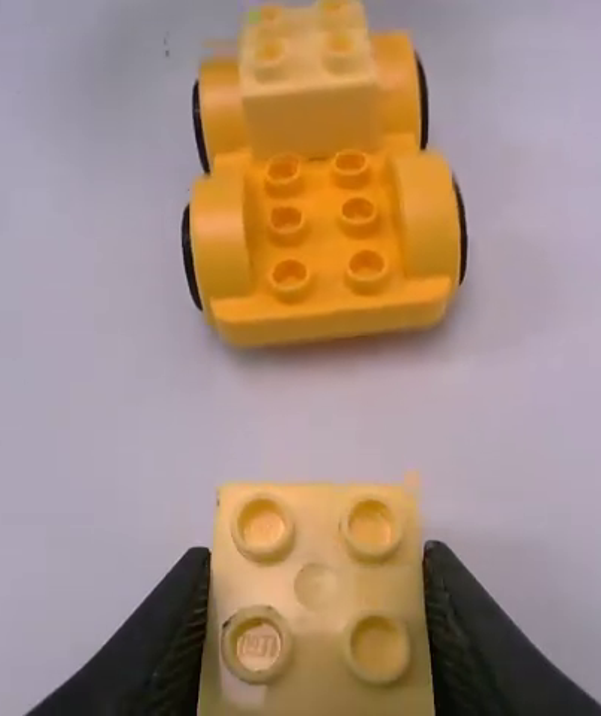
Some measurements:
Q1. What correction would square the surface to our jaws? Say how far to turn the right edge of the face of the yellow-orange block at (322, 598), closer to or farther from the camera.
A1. 0 degrees

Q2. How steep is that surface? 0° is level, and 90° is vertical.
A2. 5 degrees

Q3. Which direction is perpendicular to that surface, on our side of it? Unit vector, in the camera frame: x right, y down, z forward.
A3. (-0.02, -0.49, -0.87)

